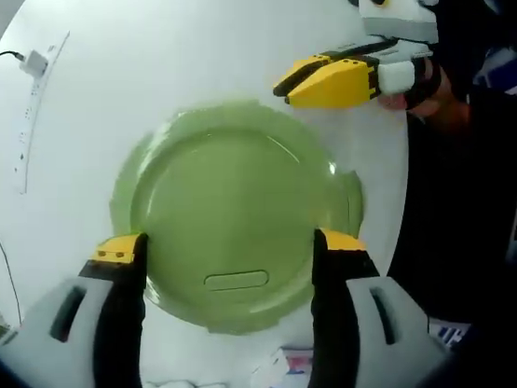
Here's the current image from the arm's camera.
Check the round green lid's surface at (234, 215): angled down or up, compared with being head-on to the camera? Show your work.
Normal (right, down, forward): x=0.19, y=0.09, z=-0.98
Result: Down

